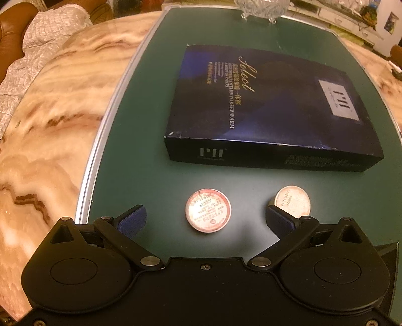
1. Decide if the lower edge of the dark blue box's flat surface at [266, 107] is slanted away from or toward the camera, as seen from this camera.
toward the camera
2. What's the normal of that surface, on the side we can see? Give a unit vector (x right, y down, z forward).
(-0.01, -0.40, -0.91)
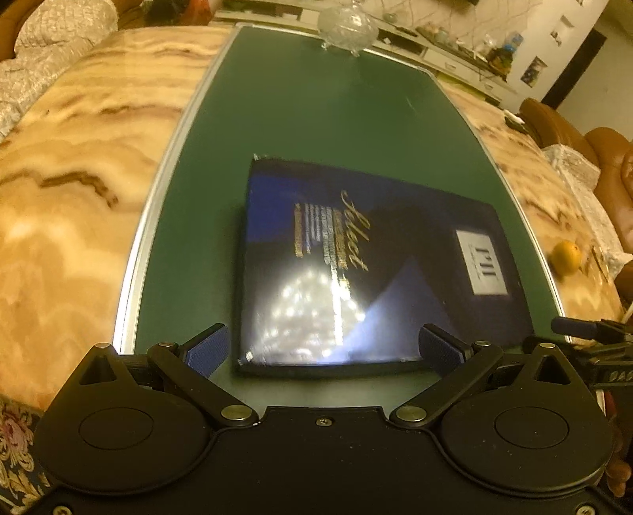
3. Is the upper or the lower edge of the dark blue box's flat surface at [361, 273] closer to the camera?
the lower edge
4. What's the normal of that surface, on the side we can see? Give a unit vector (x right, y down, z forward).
(0.27, -0.49, -0.83)
